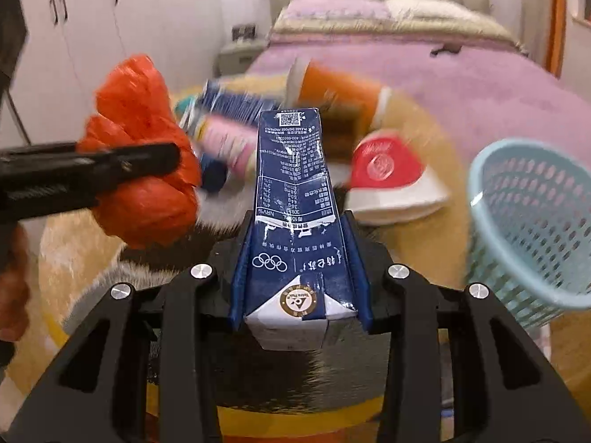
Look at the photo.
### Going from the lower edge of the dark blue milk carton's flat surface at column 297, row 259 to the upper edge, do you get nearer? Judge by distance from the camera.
No

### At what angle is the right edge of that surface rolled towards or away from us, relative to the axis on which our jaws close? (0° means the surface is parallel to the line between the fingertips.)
1° towards

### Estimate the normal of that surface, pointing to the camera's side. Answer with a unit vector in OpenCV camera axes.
x=-0.04, y=-0.67, z=-0.74

